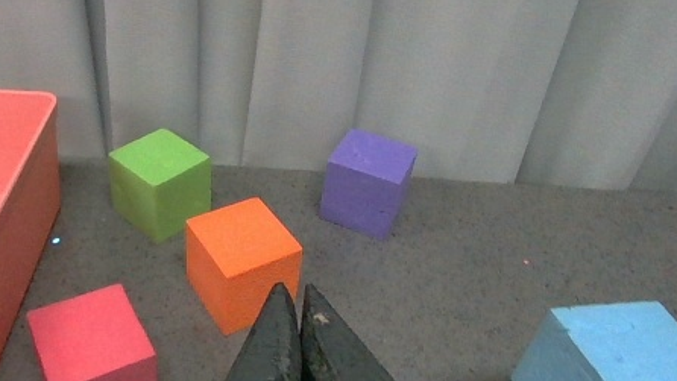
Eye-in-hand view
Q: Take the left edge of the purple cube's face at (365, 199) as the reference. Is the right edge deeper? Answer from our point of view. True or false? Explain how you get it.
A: Normal (right, down, forward): (-0.36, 0.52, -0.78)
Result: False.
